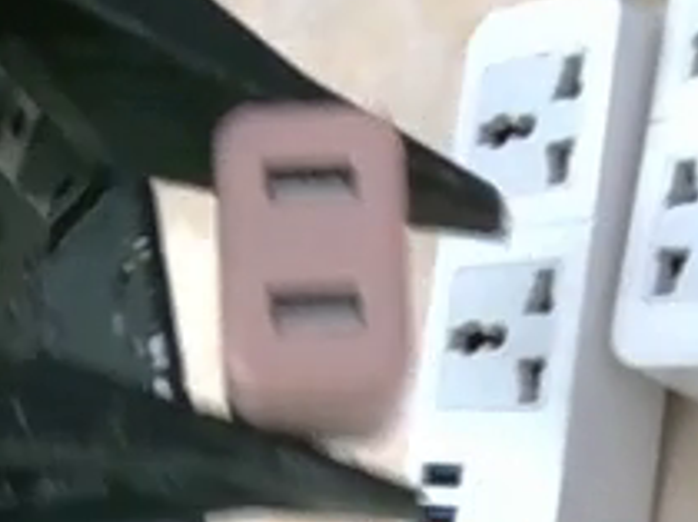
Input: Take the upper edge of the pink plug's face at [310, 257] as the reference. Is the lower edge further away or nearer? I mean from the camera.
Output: Nearer.
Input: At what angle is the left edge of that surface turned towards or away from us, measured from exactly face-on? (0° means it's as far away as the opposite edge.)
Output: Away from us by 6 degrees.
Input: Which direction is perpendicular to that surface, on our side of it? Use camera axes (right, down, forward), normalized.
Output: x=-0.07, y=-0.29, z=-0.95
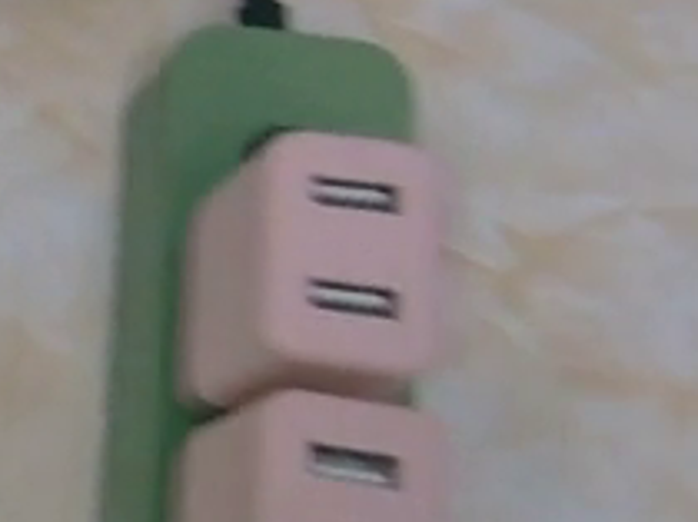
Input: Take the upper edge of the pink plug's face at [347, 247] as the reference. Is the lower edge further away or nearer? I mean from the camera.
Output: Nearer.
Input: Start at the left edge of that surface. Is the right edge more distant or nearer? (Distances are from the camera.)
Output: More distant.
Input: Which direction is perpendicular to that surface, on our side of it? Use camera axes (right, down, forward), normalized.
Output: x=0.35, y=-0.34, z=-0.87
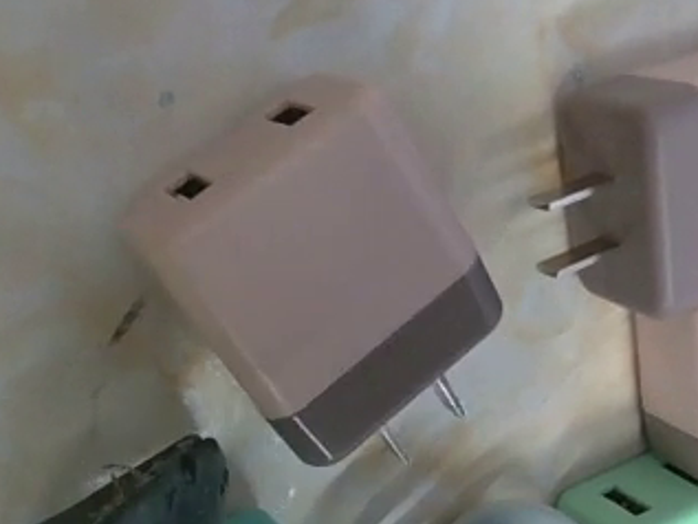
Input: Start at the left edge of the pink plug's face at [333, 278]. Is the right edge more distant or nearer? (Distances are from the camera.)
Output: More distant.
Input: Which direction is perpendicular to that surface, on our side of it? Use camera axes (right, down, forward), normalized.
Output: x=0.37, y=0.18, z=-0.91
